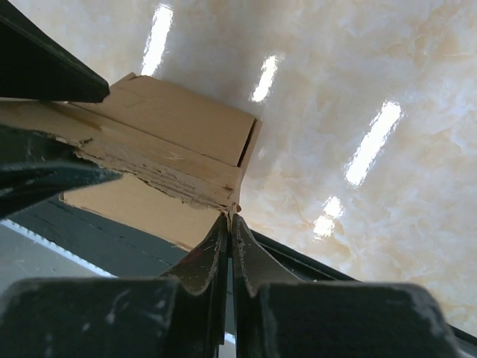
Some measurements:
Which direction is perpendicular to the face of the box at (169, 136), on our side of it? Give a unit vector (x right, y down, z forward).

(0.33, -0.84, -0.43)

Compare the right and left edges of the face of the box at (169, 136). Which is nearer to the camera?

the left edge

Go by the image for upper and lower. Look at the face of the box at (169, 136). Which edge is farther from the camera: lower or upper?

the upper edge

